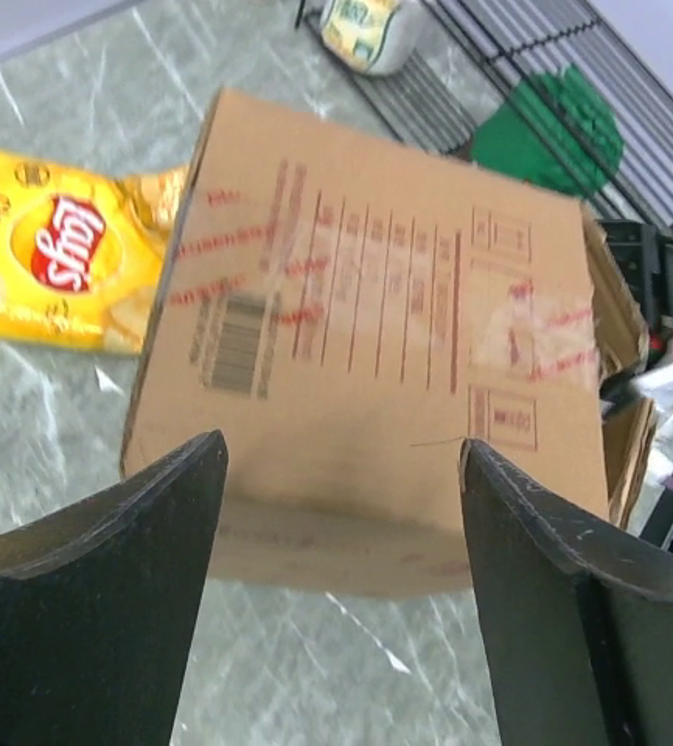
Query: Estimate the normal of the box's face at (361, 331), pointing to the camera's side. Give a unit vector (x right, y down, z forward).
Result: x=0.26, y=-0.37, z=-0.89
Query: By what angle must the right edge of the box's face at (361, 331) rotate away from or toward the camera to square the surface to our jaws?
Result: Turn it toward the camera by 18 degrees
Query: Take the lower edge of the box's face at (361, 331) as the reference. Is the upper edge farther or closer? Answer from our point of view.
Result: Farther
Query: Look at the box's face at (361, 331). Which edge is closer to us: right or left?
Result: Left
